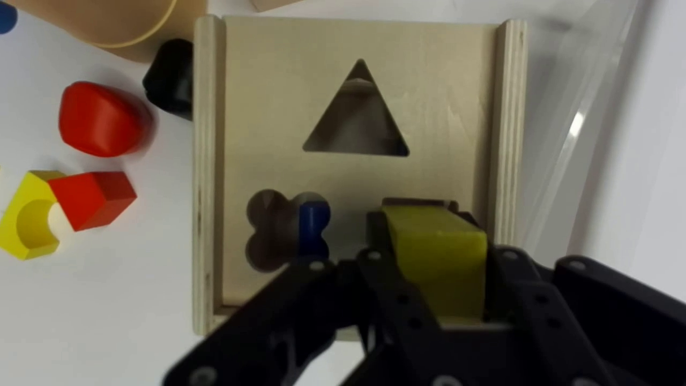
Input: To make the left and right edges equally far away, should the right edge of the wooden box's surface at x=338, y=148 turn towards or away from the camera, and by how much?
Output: Turn it 1 degree towards the camera.
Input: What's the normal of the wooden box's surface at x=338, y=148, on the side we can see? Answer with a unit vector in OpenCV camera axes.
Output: (0.03, 0.10, -0.99)
